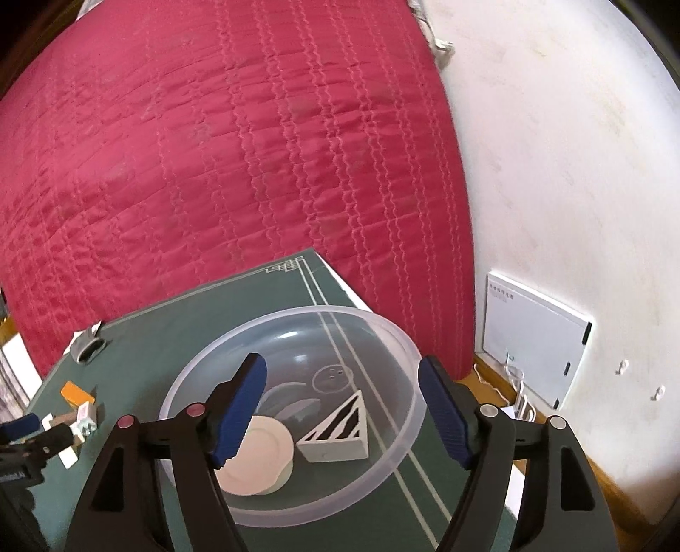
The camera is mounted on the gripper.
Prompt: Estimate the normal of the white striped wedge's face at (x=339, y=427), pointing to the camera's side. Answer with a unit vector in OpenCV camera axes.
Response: x=-0.22, y=-0.90, z=-0.38

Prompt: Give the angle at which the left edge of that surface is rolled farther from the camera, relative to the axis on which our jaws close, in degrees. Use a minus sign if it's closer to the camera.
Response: 13

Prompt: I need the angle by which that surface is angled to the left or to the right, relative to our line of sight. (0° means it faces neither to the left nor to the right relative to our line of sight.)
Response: To the left by 15°

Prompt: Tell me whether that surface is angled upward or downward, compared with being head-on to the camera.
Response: Upward

